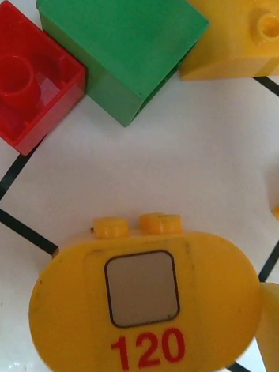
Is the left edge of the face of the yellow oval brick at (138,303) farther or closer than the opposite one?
Closer

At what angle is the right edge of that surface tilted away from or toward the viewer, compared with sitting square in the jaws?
Away by 6°

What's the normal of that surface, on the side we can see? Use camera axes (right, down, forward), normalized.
(0.18, -0.09, -0.98)

